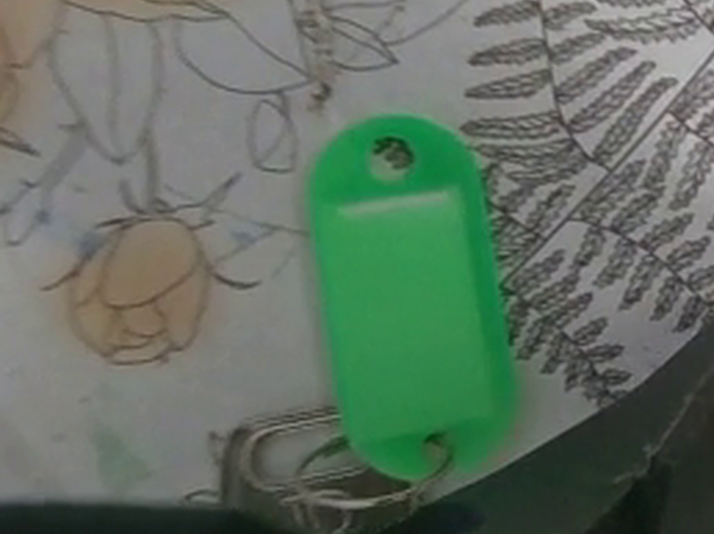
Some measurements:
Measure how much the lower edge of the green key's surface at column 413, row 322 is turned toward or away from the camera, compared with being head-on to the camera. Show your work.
Normal (right, down, forward): [-0.24, -0.05, -0.97]
Result: 0°.

